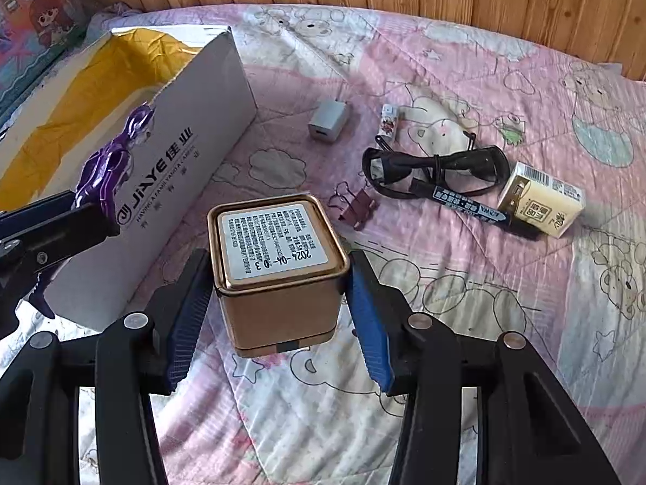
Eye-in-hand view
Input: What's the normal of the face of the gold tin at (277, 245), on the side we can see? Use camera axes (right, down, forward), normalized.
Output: x=0.08, y=-0.69, z=-0.72
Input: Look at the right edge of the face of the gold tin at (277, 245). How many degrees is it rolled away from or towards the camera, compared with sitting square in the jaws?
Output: 1° towards
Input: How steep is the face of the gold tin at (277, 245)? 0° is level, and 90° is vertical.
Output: 21°
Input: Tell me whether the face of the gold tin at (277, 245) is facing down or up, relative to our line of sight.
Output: up
